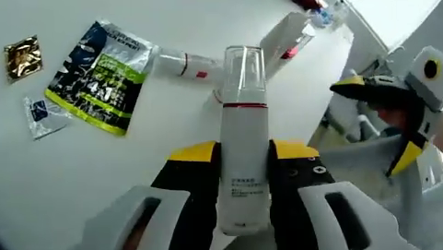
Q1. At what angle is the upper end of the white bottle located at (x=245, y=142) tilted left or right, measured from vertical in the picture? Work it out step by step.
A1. Ends: upper (x=245, y=46); lower (x=242, y=235)
Result: right by 1 deg

